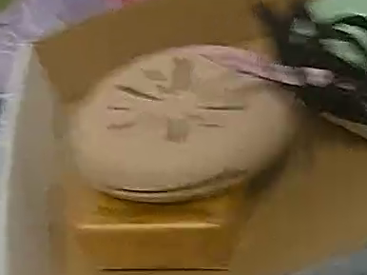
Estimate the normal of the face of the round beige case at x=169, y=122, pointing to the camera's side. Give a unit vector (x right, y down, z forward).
(-0.21, -0.77, -0.61)
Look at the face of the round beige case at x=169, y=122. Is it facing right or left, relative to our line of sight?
left
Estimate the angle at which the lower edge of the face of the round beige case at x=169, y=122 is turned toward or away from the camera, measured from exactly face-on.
53 degrees toward
